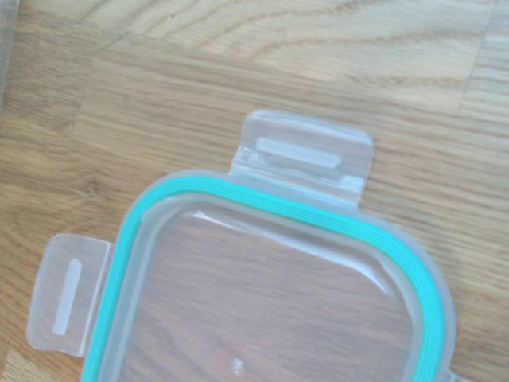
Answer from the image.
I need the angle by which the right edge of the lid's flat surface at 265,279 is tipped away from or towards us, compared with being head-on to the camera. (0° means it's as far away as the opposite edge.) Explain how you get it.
Normal (right, down, forward): x=-0.39, y=-0.04, z=-0.92
Result: Towards by 22°.
